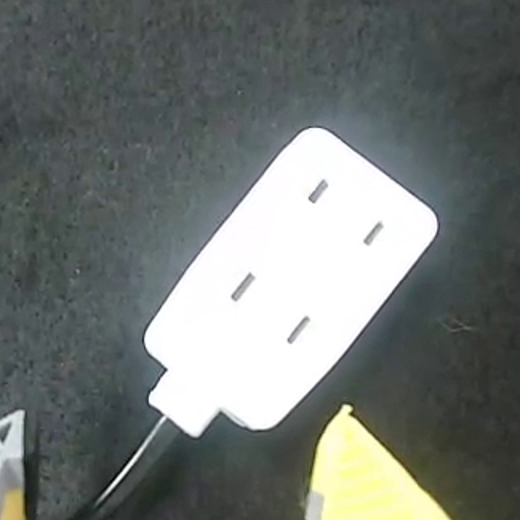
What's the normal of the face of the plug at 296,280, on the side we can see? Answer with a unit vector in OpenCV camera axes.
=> [0.16, -0.13, -0.98]
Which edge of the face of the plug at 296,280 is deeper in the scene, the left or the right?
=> right
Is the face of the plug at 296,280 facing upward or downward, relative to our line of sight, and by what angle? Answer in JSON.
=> {"direction": "up", "degrees": 6}
